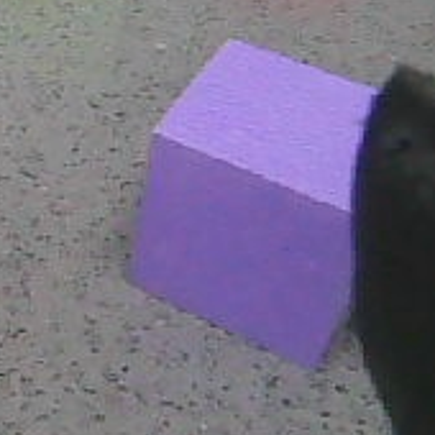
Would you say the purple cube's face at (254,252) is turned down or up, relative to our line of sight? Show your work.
Normal (right, down, forward): [-0.38, 0.56, -0.74]
Result: down

